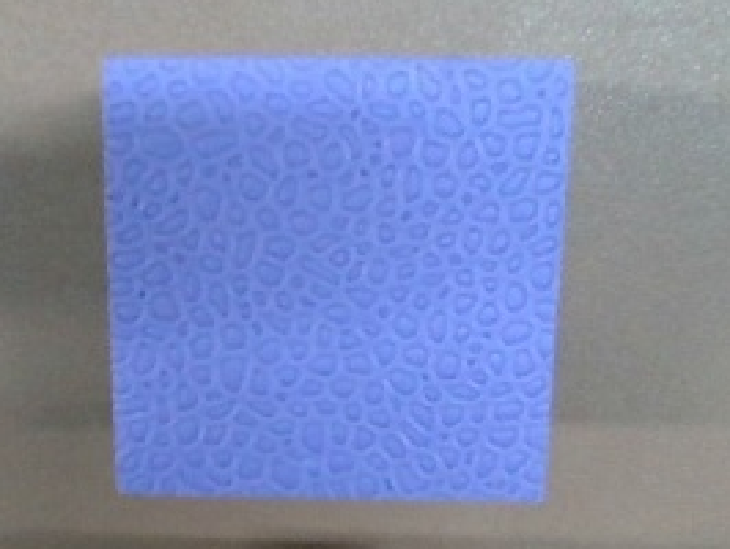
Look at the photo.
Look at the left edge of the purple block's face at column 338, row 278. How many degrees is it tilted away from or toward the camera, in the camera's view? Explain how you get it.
Normal (right, down, forward): (-0.01, 0.17, -0.99)
Result: 2 degrees away.

